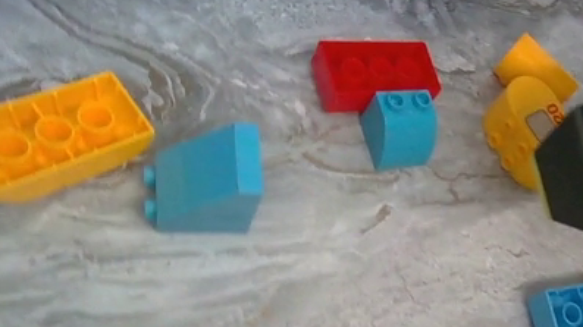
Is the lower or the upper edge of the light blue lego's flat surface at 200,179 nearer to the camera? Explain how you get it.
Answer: Normal (right, down, forward): [-0.60, -0.29, -0.75]
Result: lower
